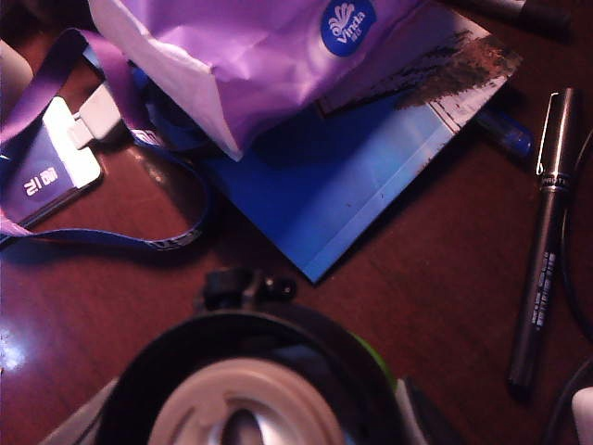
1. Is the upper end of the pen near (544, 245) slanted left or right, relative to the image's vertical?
Right
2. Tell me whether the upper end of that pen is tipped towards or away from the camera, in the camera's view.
Away
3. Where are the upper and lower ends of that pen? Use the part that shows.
(569, 88) and (519, 398)
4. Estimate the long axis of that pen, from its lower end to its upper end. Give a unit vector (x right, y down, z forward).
[0.29, -0.93, 0.23]
